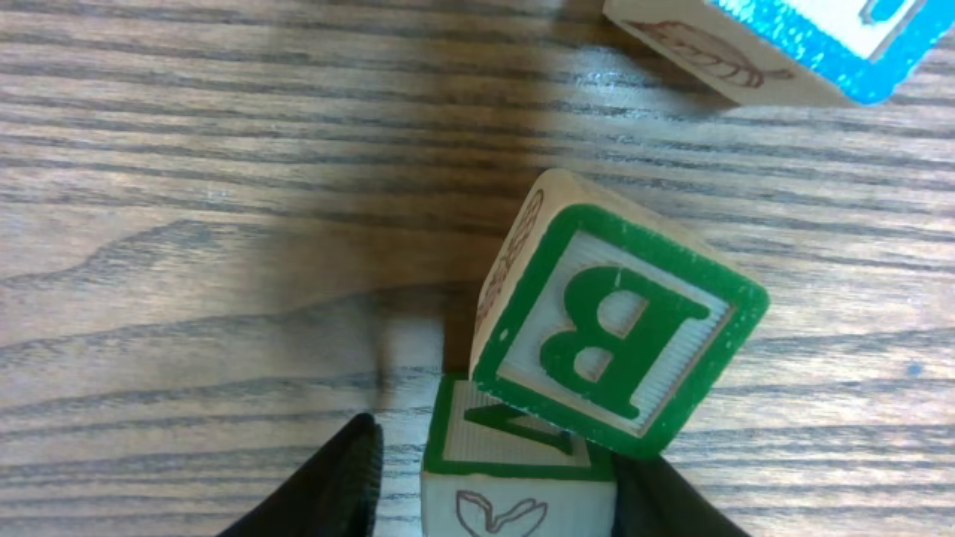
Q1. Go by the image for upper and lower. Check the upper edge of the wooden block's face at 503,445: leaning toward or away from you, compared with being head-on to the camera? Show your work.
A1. Normal (right, down, forward): [0.00, -0.92, -0.39]
Result: Away.

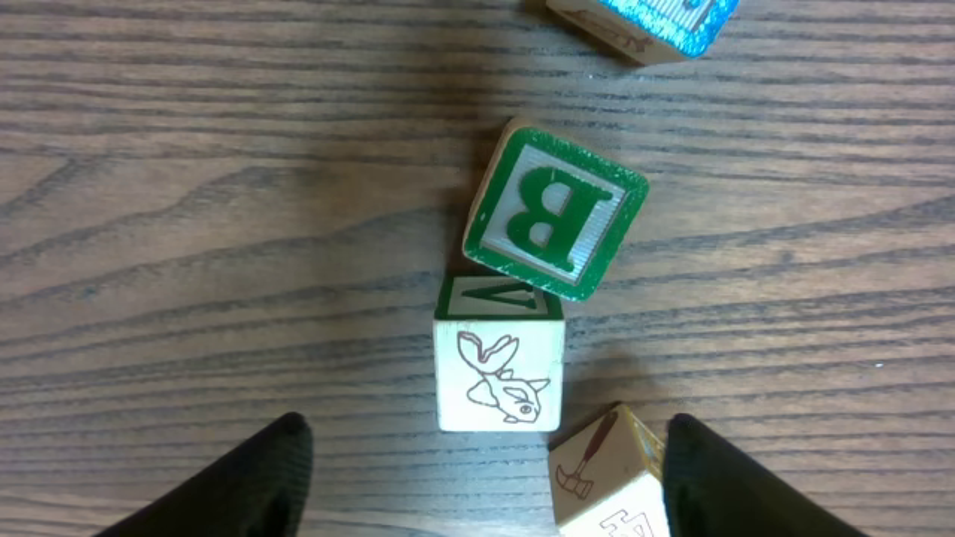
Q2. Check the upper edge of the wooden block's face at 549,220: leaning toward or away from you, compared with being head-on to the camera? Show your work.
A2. Normal (right, down, forward): [-0.04, 0.32, -0.95]
Result: Toward.

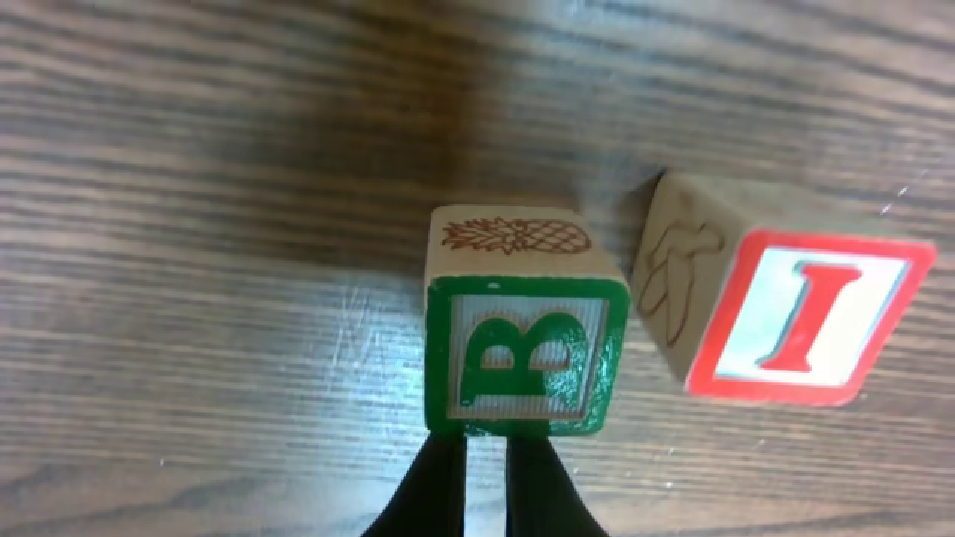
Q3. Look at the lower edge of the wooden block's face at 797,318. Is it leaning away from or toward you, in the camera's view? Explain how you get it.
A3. Normal (right, down, forward): [0.03, 0.41, -0.91]
Result: Away.

